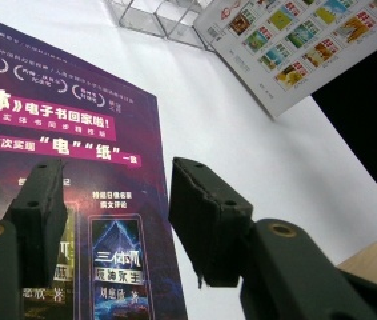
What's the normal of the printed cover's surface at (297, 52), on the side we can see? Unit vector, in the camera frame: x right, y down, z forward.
x=-0.39, y=0.21, z=-0.90
